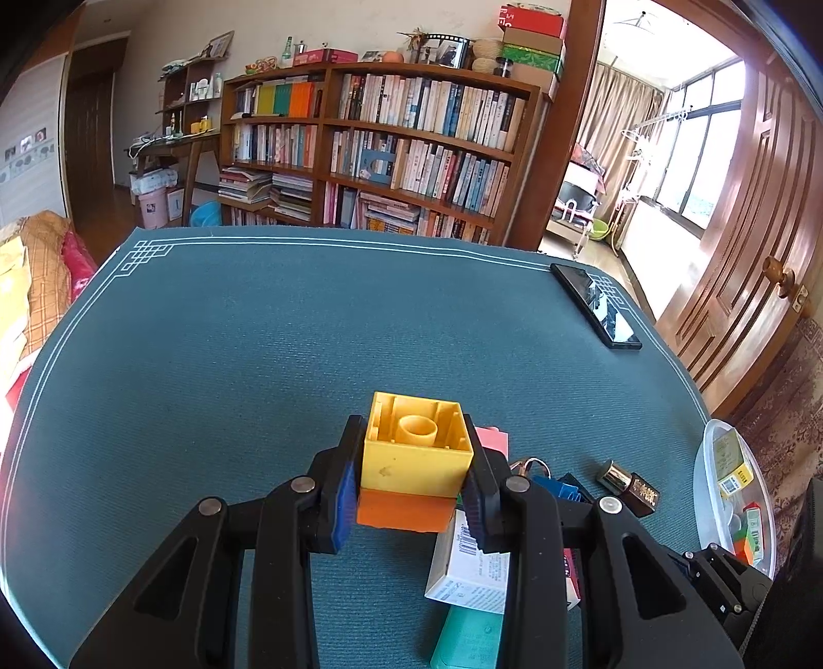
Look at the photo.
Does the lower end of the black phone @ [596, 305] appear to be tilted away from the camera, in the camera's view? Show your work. Ends: lower [633, 354]; upper [555, 259]
Axis, upper to lower (right, down, forward): (0.22, 0.70, -0.68)
Result: no
